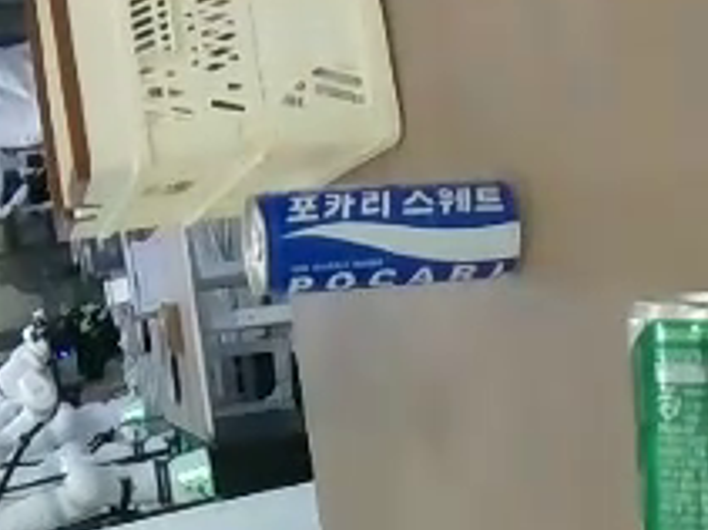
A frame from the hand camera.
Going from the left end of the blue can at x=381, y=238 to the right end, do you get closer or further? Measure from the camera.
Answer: Further
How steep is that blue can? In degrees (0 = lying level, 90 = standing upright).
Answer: 86 degrees
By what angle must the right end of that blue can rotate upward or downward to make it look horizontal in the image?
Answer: Turn it 3 degrees down
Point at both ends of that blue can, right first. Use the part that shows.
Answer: x=517, y=233 and x=245, y=246
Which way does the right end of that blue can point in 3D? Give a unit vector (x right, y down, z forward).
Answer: (0.94, -0.06, 0.33)
